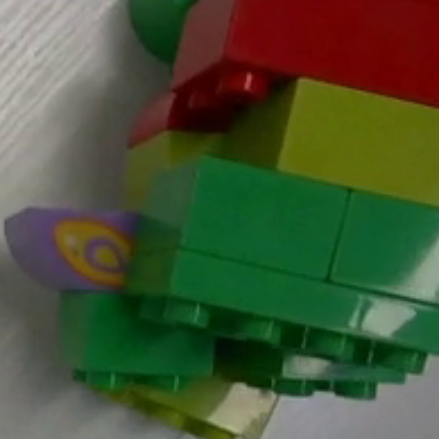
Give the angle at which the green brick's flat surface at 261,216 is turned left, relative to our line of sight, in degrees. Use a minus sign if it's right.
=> -24
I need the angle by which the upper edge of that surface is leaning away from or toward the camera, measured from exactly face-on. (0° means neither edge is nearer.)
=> 3 degrees away from the camera
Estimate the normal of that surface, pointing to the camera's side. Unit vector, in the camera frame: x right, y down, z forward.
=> x=0.37, y=-0.05, z=-0.93
